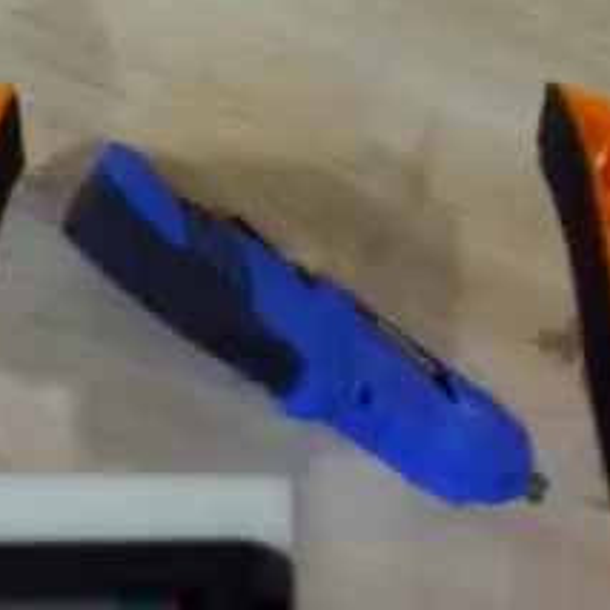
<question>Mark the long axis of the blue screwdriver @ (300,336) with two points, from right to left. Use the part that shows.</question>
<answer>(540,498) and (78,186)</answer>
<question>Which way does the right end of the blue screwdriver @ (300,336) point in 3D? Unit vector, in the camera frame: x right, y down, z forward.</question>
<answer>x=0.78, y=0.52, z=0.34</answer>
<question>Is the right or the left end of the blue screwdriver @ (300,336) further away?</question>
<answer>right</answer>
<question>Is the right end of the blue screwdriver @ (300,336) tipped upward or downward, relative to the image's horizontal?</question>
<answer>down</answer>
